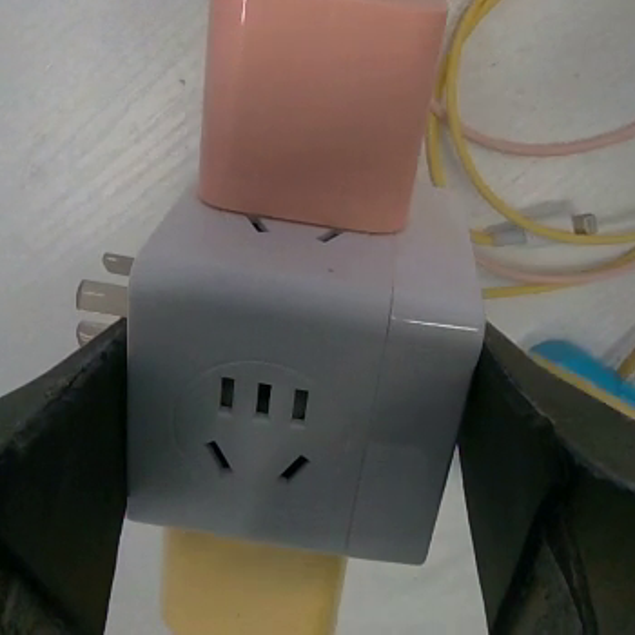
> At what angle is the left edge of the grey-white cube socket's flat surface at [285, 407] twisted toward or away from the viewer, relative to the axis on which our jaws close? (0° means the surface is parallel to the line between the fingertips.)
3° away from the viewer
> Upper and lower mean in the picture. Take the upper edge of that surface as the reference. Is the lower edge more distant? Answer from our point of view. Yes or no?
Yes
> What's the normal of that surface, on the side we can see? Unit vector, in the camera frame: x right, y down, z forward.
(-0.07, 0.47, -0.88)
